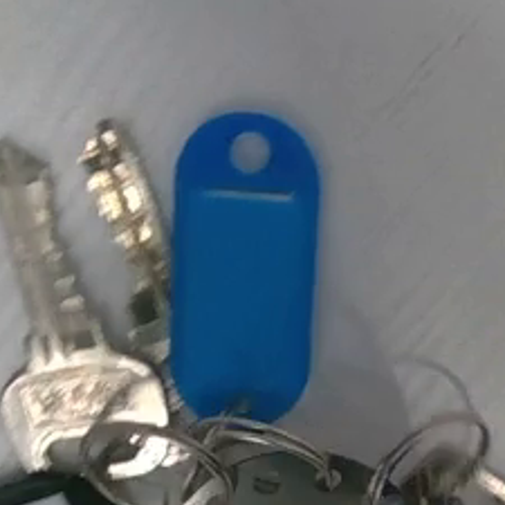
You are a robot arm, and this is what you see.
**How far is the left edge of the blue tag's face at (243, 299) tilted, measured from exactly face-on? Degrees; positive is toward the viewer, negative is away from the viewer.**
2

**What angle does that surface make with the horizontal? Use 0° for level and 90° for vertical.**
0°

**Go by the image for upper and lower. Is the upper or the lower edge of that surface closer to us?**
upper

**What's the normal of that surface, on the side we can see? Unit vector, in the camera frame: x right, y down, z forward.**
x=0.04, y=0.16, z=-0.99

